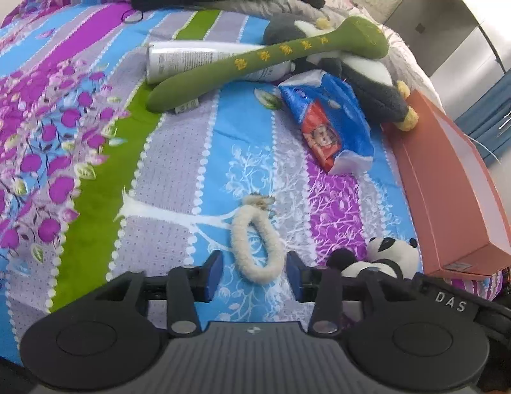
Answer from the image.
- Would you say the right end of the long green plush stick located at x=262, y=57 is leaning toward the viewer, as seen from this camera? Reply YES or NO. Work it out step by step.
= Ends: right x=385, y=33; left x=146, y=107
Axis, left to right (right, down, forward): x=0.83, y=-0.50, z=0.24
Result: NO
